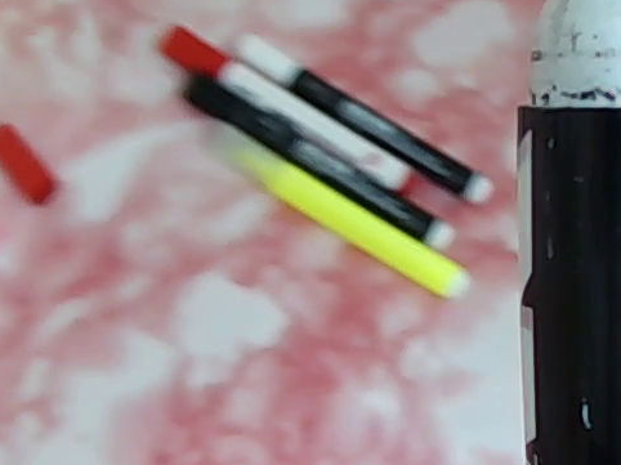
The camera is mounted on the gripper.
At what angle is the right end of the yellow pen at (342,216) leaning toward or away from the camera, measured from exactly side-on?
Toward by 5 degrees.
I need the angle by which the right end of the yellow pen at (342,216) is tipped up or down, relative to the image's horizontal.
Down by 32 degrees.
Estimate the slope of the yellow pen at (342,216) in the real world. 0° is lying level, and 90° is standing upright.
1 degree.
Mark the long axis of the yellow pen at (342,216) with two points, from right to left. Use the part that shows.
(465,291) and (222,138)
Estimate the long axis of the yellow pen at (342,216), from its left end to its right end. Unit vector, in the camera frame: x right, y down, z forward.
x=0.85, y=0.52, z=-0.10
